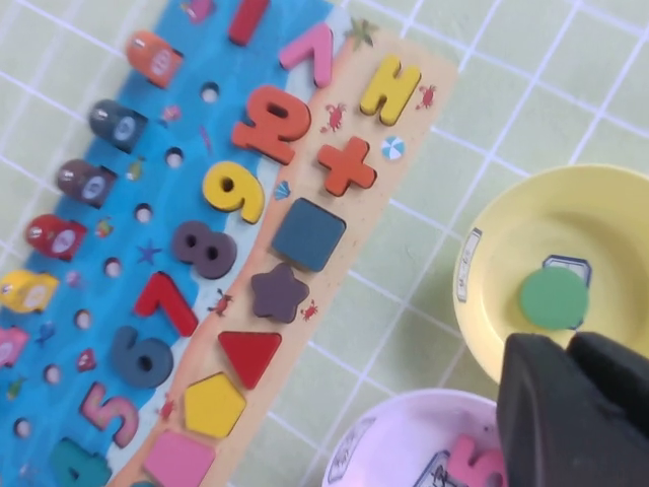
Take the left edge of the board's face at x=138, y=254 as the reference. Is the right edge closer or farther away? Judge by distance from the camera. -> Closer
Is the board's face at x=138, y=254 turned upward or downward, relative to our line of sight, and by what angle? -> 7° upward
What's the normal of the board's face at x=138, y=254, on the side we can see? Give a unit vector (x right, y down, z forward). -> (-0.20, -0.13, -0.97)
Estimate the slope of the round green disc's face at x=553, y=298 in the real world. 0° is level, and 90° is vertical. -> 2°
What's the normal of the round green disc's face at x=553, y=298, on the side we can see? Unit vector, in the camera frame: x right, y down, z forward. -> (-0.23, -0.13, -0.96)
